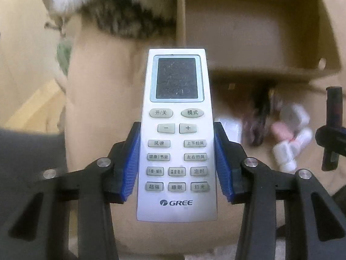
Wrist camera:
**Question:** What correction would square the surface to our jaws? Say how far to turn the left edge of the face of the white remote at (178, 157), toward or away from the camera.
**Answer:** turn it 1 deg away from the camera

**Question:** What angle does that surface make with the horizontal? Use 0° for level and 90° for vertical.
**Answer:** 1 deg

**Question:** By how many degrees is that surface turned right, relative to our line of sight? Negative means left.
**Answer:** 3

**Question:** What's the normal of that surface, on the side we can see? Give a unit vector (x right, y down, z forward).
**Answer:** (0.02, -0.27, -0.96)

